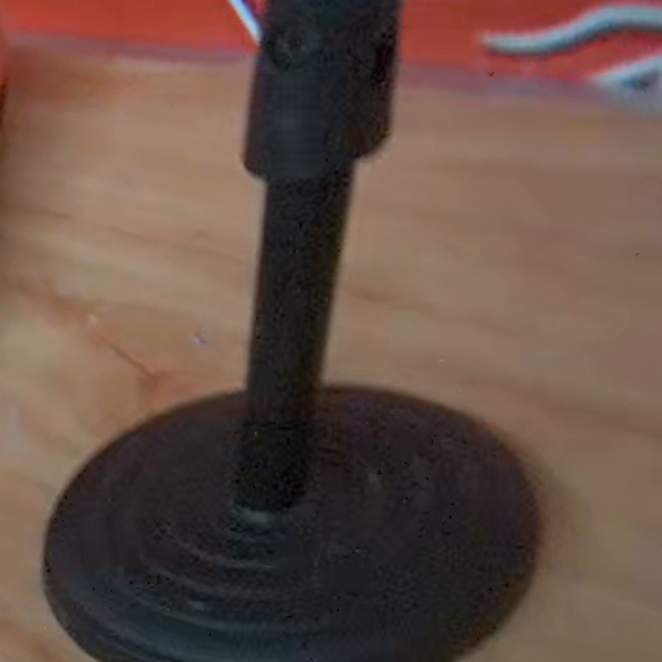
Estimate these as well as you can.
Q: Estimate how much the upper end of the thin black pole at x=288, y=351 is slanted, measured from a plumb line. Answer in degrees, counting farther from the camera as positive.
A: -2
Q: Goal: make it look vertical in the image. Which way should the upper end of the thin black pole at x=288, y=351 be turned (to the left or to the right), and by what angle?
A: Turn it to the left by 8°
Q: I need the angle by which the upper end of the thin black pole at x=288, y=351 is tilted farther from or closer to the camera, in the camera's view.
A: Closer to the camera by 43°
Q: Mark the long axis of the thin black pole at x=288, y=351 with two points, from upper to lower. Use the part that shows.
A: x=312, y=174 and x=266, y=514
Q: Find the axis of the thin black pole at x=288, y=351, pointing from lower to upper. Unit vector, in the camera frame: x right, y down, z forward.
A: [0.03, -0.75, -0.66]
